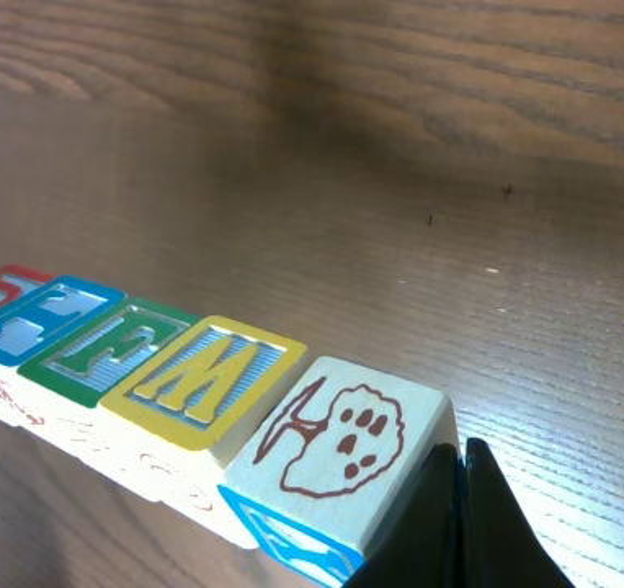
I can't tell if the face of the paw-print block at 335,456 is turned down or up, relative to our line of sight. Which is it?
Up

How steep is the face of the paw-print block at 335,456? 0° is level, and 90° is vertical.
47°

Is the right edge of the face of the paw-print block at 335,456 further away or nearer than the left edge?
Nearer

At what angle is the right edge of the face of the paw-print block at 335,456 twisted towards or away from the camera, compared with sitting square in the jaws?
7° towards the camera

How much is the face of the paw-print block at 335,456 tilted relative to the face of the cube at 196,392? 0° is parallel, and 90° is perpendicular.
5°

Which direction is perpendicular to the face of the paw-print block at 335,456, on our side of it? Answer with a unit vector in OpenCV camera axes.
(-0.28, -0.74, -0.61)

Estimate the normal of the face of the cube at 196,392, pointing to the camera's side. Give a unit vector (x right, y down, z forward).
(-0.27, -0.79, -0.55)

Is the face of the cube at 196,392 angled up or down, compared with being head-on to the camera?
Up

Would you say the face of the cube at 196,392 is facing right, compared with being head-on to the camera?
No

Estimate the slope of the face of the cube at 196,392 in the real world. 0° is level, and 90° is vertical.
52°

